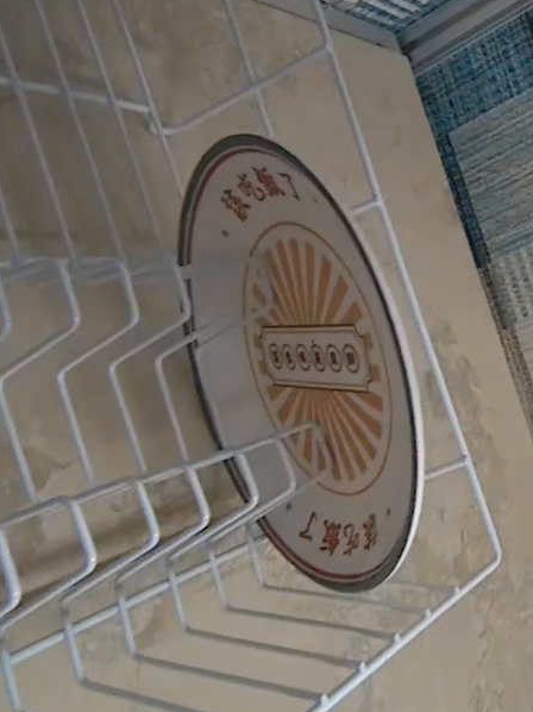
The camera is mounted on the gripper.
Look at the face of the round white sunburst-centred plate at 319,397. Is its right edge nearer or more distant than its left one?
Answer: Nearer
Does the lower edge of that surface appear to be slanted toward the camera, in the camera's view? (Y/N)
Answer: N
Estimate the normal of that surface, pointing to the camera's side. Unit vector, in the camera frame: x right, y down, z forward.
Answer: (-0.87, 0.17, -0.47)
